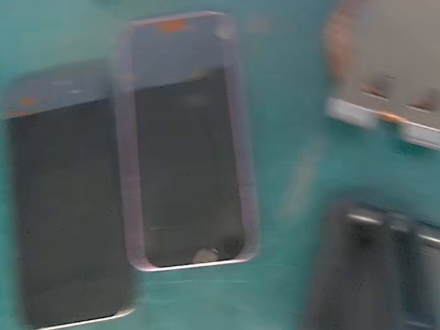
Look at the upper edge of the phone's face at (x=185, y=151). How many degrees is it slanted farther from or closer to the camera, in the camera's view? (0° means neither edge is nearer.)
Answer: Farther from the camera by 13°
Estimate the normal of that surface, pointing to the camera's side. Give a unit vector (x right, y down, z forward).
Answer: [0.01, -0.19, -0.98]
